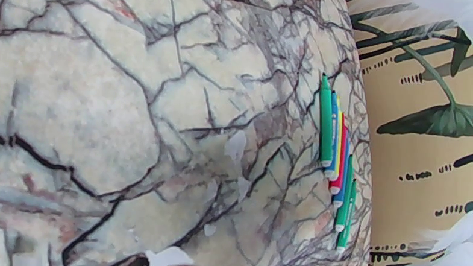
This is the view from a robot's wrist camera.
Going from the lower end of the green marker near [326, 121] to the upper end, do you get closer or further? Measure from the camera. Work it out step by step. Ends: upper [324, 75]; lower [325, 167]
Axis, lower to upper (right, down, forward): x=0.04, y=-0.97, z=0.25
Result: Further.
